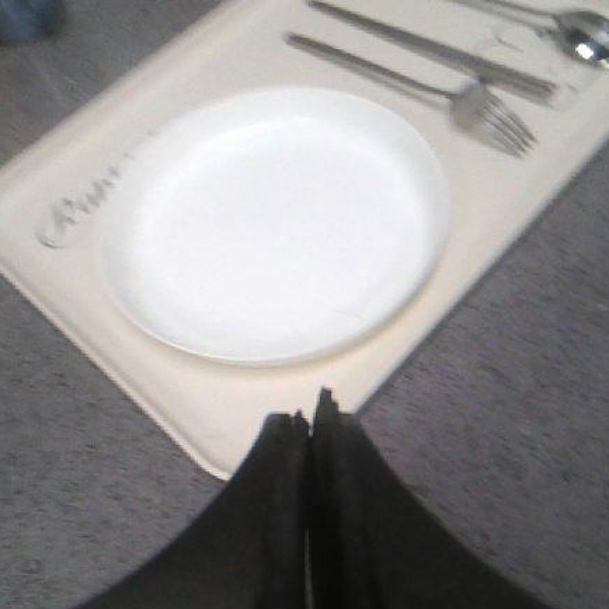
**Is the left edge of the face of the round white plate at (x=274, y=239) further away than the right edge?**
Yep

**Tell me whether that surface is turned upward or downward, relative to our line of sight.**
Up

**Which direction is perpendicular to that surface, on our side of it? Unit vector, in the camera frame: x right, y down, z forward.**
x=-0.17, y=-0.57, z=-0.80

